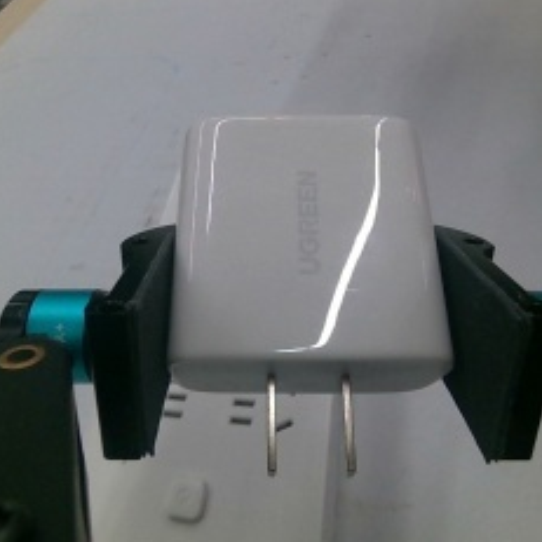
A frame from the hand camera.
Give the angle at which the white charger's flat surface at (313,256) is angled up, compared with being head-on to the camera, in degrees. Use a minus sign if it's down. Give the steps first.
Normal (right, down, forward): x=0.00, y=-0.42, z=-0.91
Result: 27

